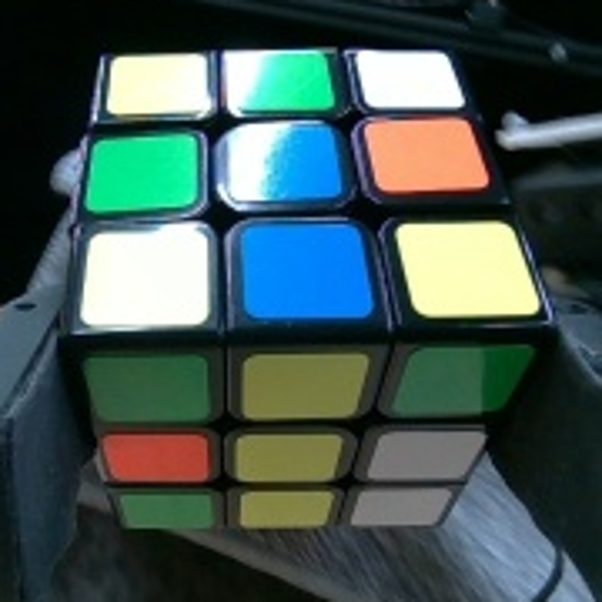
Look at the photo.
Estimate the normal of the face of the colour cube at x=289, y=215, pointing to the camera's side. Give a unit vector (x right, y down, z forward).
(0.05, -0.57, -0.82)
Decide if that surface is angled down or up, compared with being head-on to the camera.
Up
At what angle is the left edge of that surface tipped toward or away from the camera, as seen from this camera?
Toward by 3 deg
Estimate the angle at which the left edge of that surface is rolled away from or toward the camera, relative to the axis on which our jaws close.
Away by 3 deg
